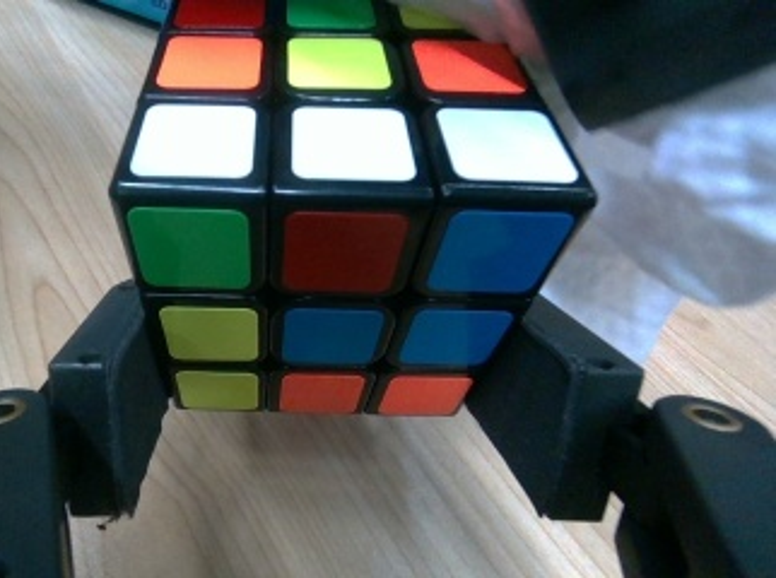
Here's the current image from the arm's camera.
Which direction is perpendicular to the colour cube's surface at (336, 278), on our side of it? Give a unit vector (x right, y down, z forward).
[0.13, 0.76, -0.64]
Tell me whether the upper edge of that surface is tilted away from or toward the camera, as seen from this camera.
toward the camera
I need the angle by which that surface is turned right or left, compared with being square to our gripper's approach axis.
1 deg left
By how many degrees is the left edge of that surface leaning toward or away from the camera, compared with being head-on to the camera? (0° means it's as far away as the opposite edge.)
6 deg toward the camera
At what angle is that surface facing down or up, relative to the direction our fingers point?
31 deg down
